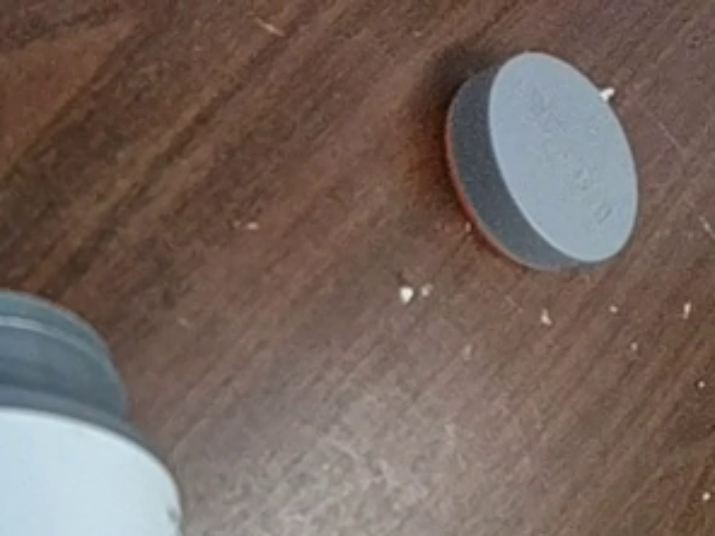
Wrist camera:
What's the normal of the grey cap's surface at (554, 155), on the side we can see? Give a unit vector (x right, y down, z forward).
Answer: (0.50, -0.17, -0.85)
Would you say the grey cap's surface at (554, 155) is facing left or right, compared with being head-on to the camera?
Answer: right
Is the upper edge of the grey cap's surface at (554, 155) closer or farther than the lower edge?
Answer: farther
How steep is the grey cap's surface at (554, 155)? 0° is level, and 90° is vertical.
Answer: 2°
